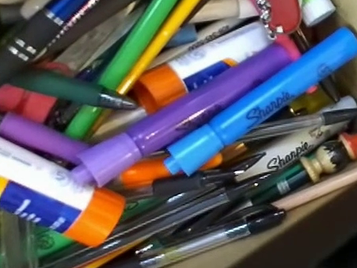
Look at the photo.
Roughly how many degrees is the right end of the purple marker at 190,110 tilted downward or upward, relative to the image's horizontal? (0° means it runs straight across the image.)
31 deg up.
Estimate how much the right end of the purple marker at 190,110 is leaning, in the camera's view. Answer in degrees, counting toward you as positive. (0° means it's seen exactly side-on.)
-16
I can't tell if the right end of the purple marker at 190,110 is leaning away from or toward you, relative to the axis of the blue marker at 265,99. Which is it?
Away.
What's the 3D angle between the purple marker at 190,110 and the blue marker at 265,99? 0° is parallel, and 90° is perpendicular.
12 deg.
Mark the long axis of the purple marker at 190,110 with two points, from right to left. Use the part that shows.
291,48 and 75,180
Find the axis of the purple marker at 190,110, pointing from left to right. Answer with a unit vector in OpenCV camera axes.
x=0.81, y=-0.54, z=0.23
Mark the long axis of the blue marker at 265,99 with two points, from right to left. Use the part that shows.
356,36 and 167,169
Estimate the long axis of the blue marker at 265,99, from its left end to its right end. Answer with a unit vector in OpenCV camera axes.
x=0.81, y=-0.58, z=0.03
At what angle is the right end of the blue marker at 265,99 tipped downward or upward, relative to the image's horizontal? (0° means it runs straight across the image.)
35 deg up.
